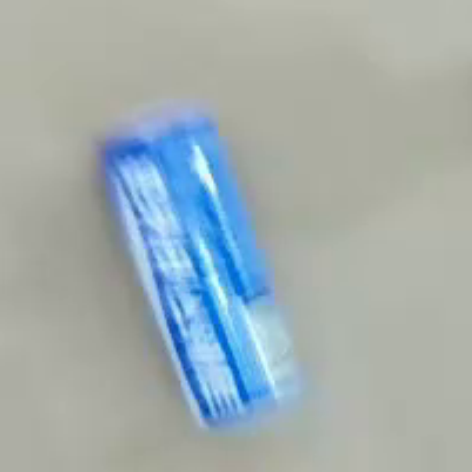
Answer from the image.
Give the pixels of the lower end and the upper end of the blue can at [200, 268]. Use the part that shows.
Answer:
[254, 417] and [150, 117]
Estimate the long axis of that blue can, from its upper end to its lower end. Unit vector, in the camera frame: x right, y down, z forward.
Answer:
x=0.32, y=0.95, z=0.01
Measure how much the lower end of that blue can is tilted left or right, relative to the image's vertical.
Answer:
Right by 19°
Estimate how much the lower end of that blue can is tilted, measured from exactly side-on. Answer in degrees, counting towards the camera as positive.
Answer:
-2
